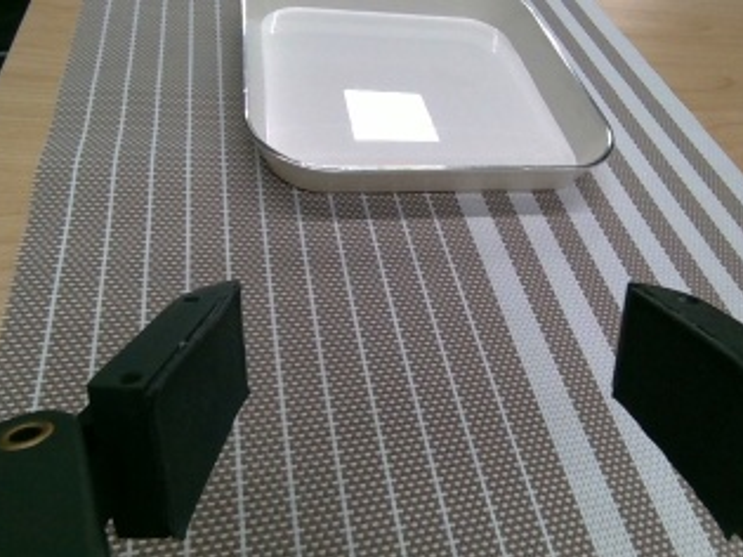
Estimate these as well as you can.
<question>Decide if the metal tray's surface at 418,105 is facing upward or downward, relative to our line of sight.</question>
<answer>upward</answer>
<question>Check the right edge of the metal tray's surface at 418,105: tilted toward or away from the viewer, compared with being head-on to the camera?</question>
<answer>away from the viewer</answer>
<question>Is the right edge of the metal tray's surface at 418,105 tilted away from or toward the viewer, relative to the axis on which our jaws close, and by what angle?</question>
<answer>away from the viewer by 8 deg</answer>
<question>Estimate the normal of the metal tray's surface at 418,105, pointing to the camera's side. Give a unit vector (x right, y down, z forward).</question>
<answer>[0.12, -0.59, -0.80]</answer>
